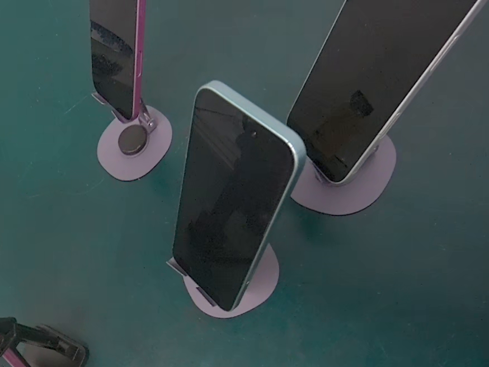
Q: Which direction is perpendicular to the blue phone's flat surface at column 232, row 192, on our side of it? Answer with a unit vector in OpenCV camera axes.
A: (-0.63, 0.40, -0.66)
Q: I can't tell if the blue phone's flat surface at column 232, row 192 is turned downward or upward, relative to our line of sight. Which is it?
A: down
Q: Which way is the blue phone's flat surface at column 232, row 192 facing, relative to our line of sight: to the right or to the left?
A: left
